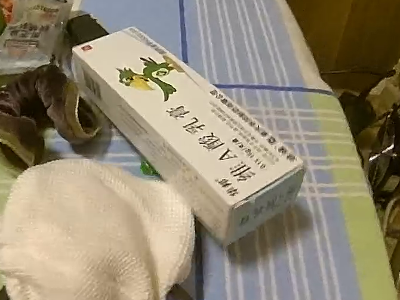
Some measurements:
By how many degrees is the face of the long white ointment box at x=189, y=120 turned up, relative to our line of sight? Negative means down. 48
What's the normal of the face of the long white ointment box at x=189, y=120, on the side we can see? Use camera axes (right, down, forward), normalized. (0.03, -0.70, -0.71)
